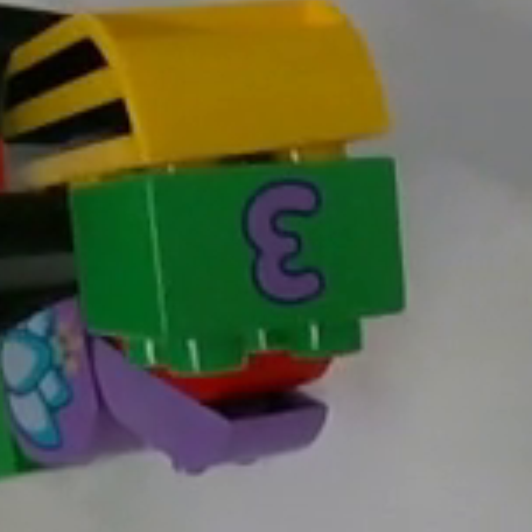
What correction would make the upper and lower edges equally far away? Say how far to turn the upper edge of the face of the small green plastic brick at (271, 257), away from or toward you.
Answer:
Turn it 2° away from me.
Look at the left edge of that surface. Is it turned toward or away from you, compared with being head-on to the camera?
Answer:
Toward.
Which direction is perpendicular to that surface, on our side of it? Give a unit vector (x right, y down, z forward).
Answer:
[0.32, 0.03, -0.95]
